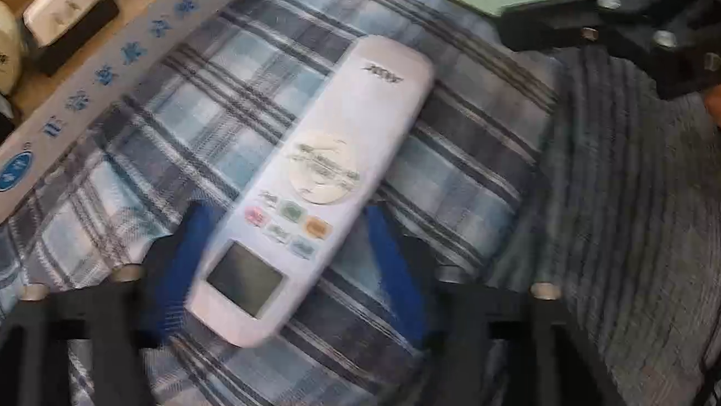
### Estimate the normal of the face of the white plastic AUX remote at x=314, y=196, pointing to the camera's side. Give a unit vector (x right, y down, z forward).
(0.12, -0.22, -0.97)

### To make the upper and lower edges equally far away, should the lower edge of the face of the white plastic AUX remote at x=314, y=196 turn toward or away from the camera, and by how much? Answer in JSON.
{"turn": "away", "degrees": 14}

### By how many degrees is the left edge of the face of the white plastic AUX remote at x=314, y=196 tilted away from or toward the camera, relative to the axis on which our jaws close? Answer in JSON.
{"direction": "away", "degrees": 5}

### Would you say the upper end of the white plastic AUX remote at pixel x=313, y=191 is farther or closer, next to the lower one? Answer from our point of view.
Farther

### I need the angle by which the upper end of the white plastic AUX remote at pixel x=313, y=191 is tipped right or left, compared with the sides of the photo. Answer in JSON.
{"direction": "right", "degrees": 32}

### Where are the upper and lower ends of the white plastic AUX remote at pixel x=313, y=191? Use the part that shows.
x=400, y=42 and x=217, y=333

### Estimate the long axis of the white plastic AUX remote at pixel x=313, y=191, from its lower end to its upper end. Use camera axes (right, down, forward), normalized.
(0.47, -0.84, 0.25)

